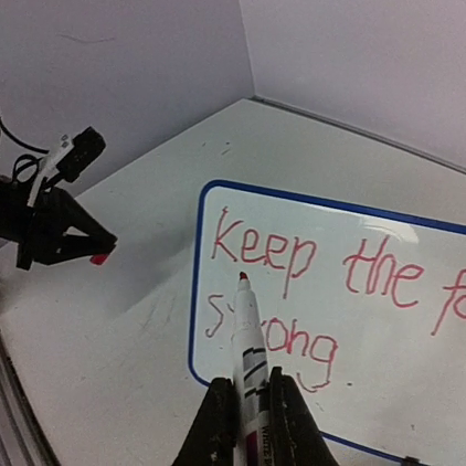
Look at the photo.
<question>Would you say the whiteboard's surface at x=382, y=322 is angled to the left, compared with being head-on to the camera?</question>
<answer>Yes.</answer>
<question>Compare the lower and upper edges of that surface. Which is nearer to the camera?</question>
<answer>Upper.</answer>
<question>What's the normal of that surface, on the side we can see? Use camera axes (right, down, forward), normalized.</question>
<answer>(-0.55, 0.15, -0.82)</answer>
